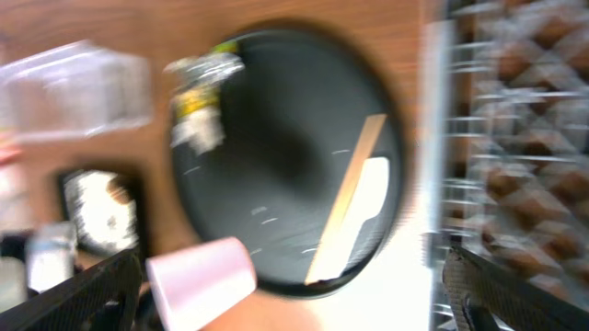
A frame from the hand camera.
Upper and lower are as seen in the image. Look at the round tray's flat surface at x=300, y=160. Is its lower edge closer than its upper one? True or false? False
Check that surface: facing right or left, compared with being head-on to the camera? Left
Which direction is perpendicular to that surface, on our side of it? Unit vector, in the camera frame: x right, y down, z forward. x=-0.48, y=0.17, z=-0.86
